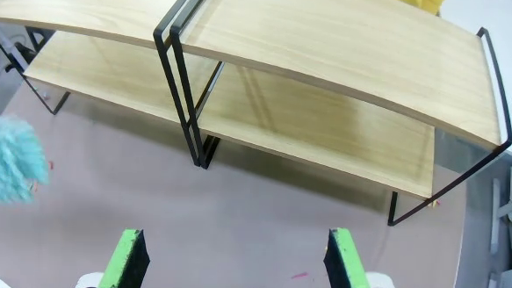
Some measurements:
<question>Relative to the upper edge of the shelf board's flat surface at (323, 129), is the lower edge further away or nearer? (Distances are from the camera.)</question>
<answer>Nearer.</answer>
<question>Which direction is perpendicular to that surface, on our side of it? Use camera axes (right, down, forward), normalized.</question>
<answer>[0.05, -0.46, -0.89]</answer>
